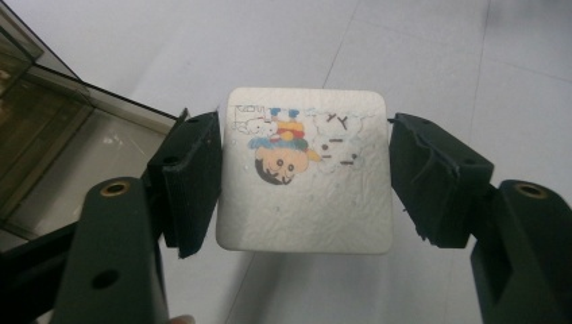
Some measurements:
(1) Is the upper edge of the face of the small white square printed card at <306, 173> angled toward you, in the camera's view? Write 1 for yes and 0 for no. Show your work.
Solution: Normal (right, down, forward): x=0.02, y=-0.23, z=-0.97
Result: 0
